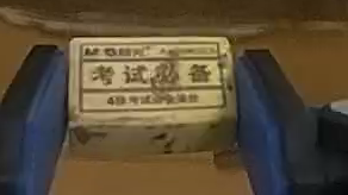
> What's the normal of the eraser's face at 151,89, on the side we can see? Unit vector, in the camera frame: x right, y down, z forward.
x=0.03, y=-0.58, z=-0.82
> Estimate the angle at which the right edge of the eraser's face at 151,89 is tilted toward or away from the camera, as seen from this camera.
Away by 1°
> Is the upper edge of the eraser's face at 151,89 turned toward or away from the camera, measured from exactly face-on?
Away
